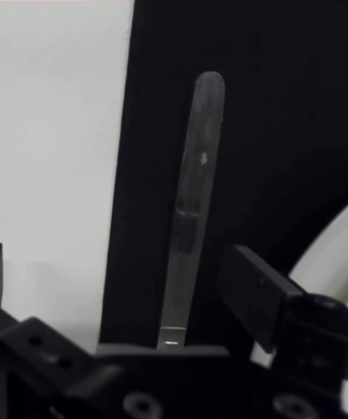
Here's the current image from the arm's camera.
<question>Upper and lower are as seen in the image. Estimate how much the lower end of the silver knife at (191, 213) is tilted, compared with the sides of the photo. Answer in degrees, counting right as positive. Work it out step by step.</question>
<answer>Ends: lower (170, 350); upper (213, 71)
Result: -9</answer>
